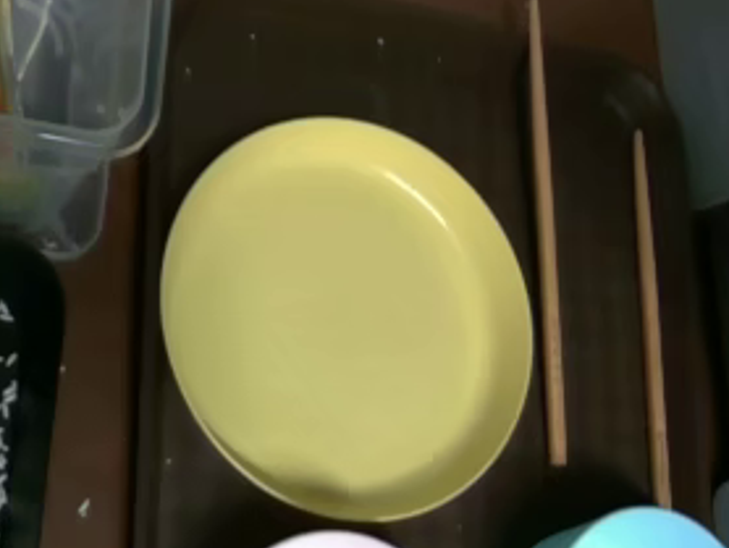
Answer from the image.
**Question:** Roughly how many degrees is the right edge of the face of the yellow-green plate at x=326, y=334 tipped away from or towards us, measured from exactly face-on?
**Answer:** 29° away

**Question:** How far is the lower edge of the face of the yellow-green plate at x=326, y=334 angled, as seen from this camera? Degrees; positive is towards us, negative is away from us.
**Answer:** 15

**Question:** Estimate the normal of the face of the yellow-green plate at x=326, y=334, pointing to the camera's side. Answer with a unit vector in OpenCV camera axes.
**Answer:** [0.51, -0.28, -0.81]

